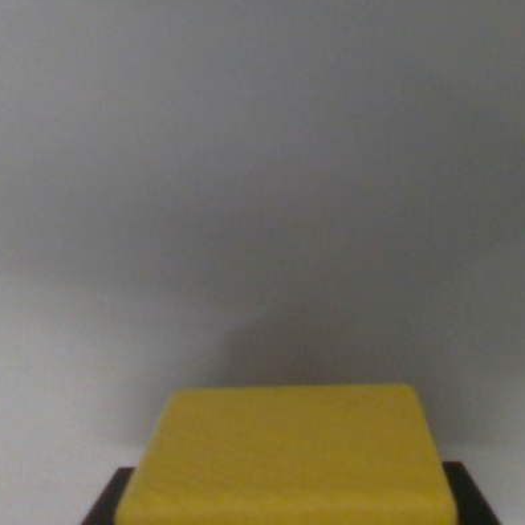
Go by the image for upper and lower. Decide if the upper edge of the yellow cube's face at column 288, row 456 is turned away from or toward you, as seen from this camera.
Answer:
Away.
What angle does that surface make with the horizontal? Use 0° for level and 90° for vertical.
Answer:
85°.
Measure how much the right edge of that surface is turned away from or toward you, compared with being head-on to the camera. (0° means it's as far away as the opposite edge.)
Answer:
Toward by 2°.
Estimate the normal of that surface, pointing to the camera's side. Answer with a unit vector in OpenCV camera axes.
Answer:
x=-0.03, y=-0.96, z=-0.28
